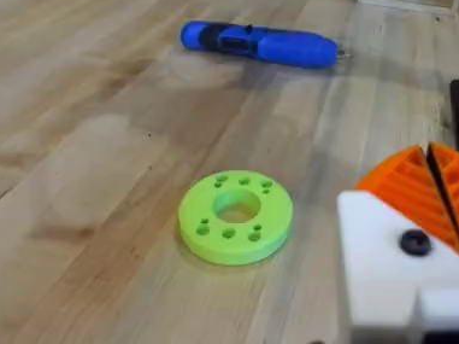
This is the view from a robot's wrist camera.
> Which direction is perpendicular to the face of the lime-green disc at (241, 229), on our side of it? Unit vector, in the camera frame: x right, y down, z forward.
(-0.02, -0.74, -0.67)
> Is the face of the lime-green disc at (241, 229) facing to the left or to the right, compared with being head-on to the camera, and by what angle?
0 degrees.
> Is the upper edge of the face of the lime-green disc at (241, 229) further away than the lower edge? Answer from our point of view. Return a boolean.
True
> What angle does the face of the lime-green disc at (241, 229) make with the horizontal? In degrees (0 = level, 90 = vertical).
1 degree.
